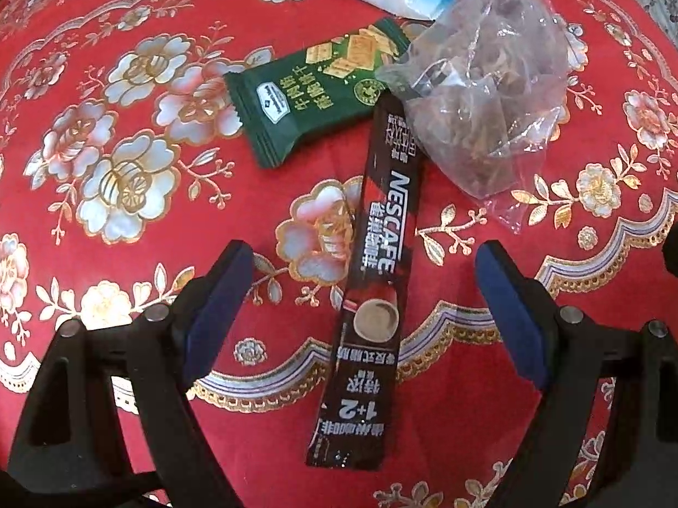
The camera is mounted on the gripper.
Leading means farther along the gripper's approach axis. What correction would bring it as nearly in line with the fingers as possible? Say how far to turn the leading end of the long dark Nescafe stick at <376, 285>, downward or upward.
turn it down by 45°
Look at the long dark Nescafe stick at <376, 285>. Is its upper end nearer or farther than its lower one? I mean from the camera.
farther
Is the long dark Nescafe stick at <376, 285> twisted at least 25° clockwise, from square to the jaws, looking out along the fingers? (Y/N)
N
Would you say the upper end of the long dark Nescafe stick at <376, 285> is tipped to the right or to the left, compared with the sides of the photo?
right
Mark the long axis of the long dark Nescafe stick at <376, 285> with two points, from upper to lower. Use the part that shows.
<403, 92> and <342, 471>
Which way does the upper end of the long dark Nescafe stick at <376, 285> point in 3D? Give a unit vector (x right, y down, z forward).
x=0.19, y=-0.96, z=0.21
